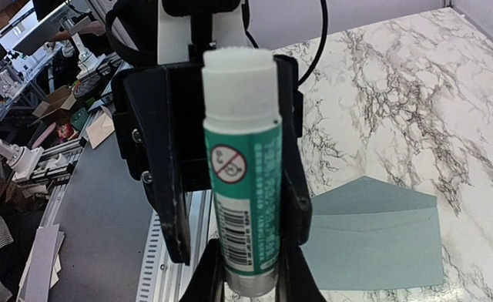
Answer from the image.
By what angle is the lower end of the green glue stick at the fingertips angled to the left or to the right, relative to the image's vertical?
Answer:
Right by 3 degrees.
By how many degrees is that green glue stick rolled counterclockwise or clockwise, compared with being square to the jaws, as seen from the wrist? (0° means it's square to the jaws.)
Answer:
CCW by 2 degrees.
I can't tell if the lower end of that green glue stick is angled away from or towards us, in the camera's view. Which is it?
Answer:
Away.
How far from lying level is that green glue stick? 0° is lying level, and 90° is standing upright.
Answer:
59 degrees.
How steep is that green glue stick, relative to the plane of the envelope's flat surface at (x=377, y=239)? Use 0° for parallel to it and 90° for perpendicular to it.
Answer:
59 degrees.
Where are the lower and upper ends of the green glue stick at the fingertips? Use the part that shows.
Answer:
(x=250, y=297) and (x=238, y=47)
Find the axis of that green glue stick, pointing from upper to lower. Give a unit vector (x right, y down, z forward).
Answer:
x=0.04, y=0.90, z=0.43
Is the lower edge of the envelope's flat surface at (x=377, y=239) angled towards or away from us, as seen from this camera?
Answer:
Towards.
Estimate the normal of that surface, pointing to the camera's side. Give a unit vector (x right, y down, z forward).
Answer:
x=-0.34, y=-0.59, z=-0.73
